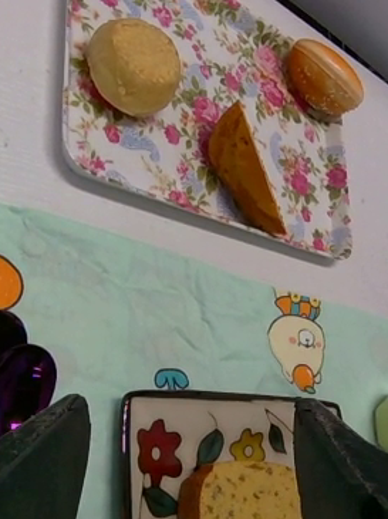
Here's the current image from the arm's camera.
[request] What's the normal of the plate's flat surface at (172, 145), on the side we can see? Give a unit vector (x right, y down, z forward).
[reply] (0.62, -0.28, -0.73)
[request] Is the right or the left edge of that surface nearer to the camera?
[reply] Left
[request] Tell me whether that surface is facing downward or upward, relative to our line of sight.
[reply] Up
